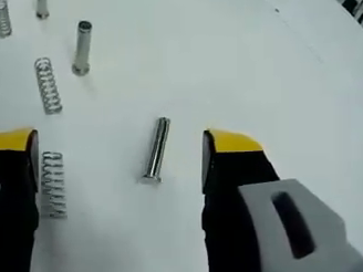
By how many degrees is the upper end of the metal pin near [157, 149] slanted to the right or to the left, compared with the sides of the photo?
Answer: 13 degrees right
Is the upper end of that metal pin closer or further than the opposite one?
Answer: Further
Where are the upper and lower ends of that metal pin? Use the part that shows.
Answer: [164, 117] and [150, 181]
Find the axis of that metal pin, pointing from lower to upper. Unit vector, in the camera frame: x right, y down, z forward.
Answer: [0.11, -0.88, 0.47]
